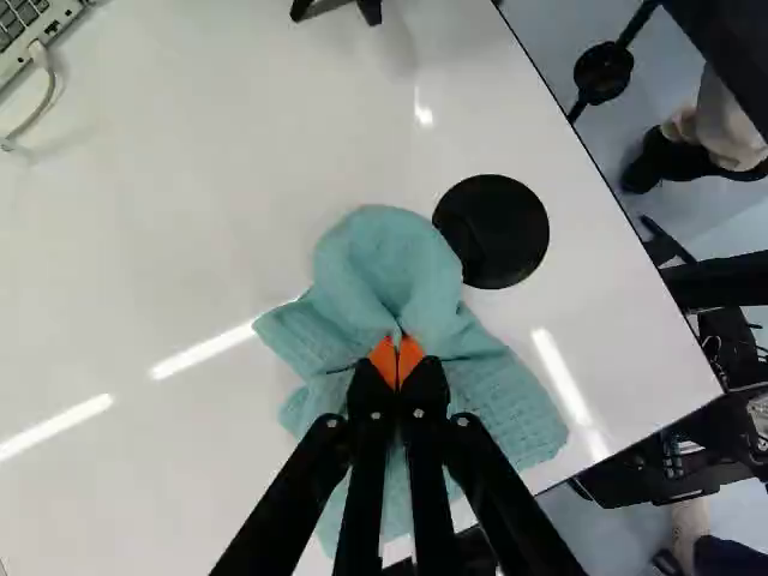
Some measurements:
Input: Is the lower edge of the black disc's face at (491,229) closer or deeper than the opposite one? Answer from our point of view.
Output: closer
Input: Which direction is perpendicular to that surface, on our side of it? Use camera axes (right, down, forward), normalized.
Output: [-0.08, -0.10, -0.99]
